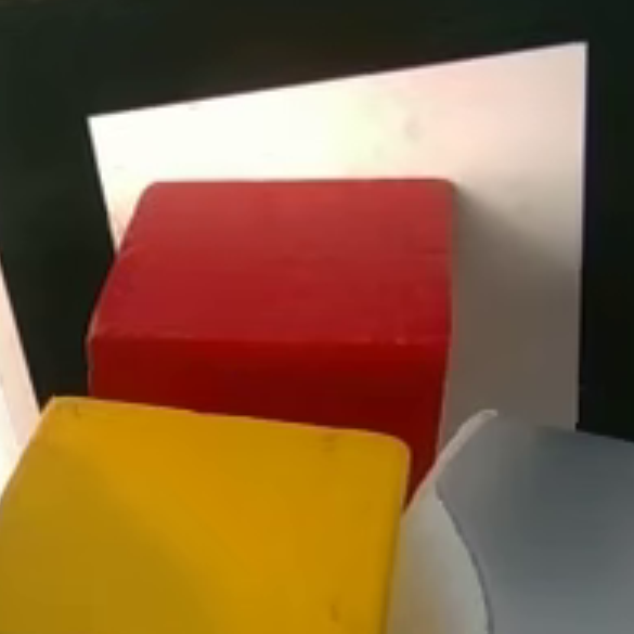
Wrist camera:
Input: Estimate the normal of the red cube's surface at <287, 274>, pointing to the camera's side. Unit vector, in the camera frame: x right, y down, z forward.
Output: x=0.01, y=-0.85, z=-0.53
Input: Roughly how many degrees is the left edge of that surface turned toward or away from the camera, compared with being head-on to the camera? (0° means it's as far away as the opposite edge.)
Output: away from the camera by 1 deg
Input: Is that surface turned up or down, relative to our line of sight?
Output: up
